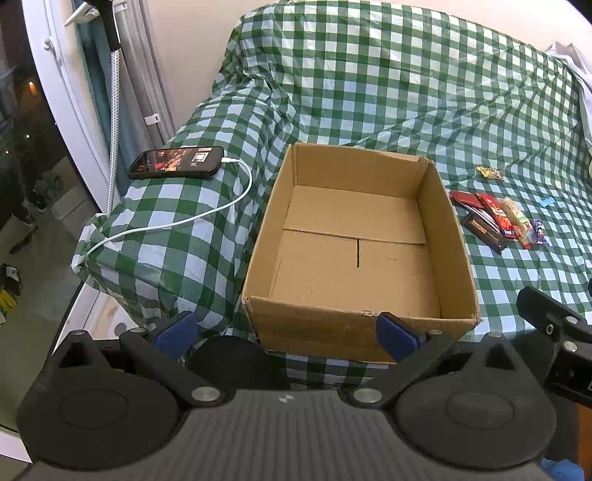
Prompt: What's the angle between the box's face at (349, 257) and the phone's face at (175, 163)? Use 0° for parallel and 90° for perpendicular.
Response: 5 degrees.

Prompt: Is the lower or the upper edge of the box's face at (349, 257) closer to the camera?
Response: Lower.

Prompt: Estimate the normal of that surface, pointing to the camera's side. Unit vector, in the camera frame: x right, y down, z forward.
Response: x=-0.02, y=-0.66, z=-0.75

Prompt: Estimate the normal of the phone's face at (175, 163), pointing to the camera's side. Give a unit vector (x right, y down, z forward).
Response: x=0.07, y=-0.66, z=-0.75

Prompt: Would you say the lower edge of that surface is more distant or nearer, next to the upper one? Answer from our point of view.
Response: Nearer.

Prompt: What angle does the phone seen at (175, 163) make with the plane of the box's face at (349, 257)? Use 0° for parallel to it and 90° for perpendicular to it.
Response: 5 degrees.

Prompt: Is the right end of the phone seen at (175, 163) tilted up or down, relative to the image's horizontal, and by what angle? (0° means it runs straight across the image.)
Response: Up by 3 degrees.

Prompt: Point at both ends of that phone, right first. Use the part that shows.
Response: (223, 161) and (127, 166)

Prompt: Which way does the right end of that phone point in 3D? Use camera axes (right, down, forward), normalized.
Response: x=1.00, y=0.04, z=0.06

